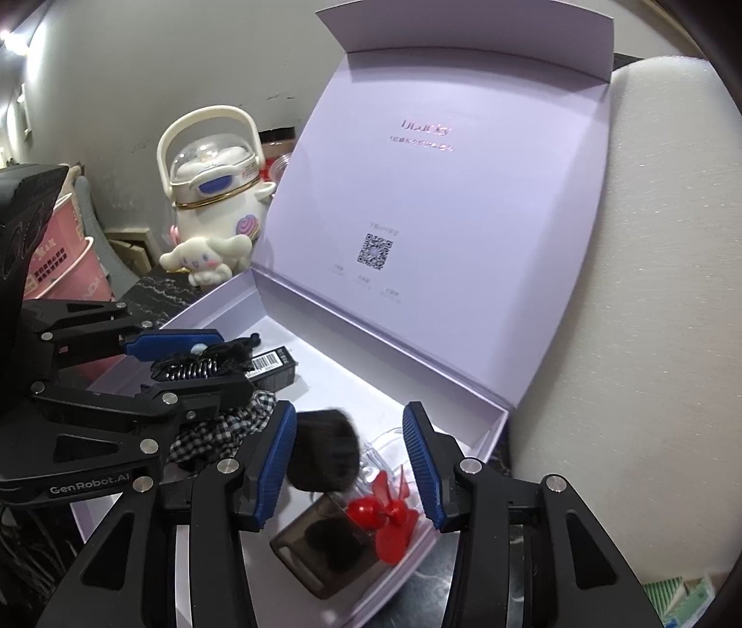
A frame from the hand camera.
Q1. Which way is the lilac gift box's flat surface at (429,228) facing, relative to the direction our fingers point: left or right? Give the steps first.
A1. Normal (right, down, forward): x=-0.48, y=-0.03, z=-0.88
Fingers: x=-0.07, y=-0.20, z=0.98
Result: Left.

